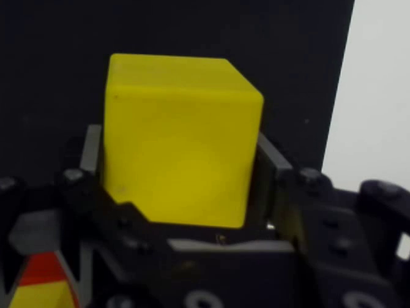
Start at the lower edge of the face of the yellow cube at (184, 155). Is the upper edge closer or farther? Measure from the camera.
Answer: Closer
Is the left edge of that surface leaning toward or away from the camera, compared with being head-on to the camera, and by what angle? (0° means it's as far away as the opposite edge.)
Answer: 8° toward the camera
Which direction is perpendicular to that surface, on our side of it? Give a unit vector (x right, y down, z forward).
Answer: x=0.17, y=0.39, z=-0.91
